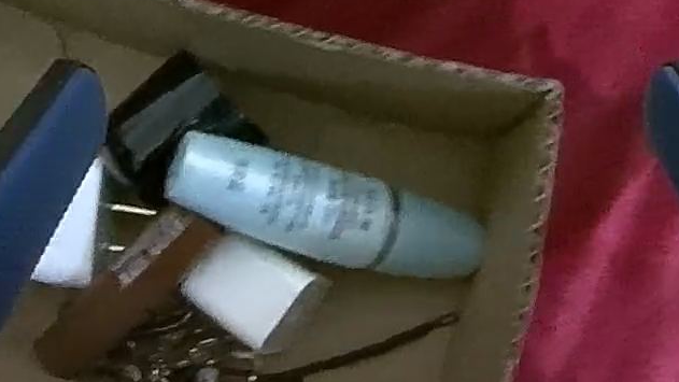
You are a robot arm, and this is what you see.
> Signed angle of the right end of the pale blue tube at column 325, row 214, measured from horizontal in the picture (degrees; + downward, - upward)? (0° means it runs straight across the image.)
18
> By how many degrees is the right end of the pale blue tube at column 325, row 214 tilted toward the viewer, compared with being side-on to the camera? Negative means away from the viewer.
-18
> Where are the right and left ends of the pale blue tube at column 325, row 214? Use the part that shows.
column 482, row 256 and column 173, row 158
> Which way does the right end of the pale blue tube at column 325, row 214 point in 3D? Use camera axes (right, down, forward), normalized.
(0.90, 0.30, 0.30)
